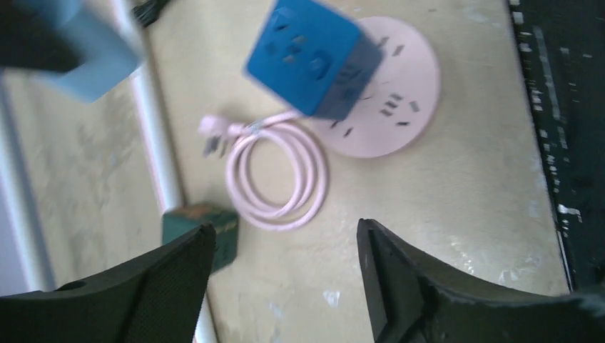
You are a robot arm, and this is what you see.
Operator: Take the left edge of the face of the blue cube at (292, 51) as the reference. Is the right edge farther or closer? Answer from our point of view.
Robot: closer
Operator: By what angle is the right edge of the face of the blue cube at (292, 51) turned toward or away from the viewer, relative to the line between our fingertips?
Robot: 26° toward the viewer
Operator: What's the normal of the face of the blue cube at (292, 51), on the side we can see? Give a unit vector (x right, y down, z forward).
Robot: (-0.44, 0.11, -0.89)
